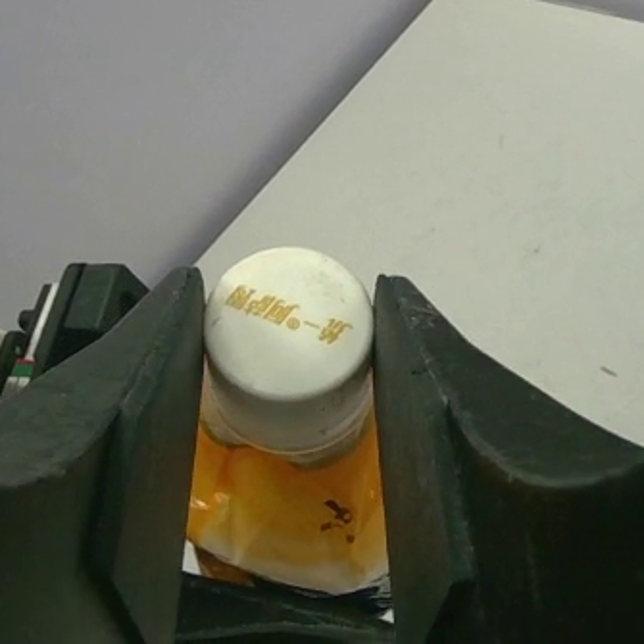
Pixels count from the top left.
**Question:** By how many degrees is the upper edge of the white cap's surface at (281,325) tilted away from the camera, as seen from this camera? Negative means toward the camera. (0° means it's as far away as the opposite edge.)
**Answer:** 21

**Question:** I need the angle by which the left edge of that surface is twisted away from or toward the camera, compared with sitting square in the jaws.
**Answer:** away by 1 degree

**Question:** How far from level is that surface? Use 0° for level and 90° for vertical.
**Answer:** 23 degrees

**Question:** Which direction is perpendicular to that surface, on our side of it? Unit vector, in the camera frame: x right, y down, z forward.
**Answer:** (0.01, -0.37, -0.93)

